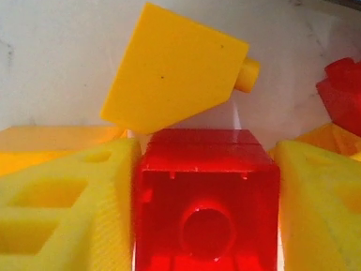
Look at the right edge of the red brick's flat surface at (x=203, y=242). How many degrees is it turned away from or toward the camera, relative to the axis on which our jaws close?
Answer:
away by 2 deg
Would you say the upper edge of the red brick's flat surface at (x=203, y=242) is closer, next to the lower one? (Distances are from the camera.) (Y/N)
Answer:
Y
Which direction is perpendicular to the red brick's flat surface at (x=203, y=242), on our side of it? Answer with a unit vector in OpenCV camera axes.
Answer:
[-0.04, 0.24, -0.97]
